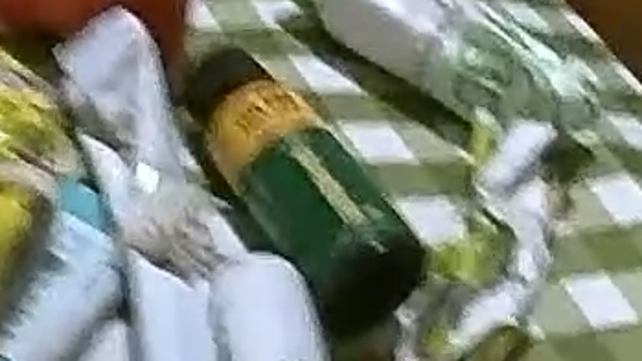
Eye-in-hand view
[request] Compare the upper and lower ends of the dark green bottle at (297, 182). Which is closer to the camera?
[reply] the lower end
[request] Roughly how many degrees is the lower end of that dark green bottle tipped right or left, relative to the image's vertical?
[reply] right by 39 degrees
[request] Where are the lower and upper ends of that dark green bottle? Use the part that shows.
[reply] (399, 314) and (190, 53)
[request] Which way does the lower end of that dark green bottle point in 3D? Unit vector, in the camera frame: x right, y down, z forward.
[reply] x=0.50, y=0.60, z=-0.63
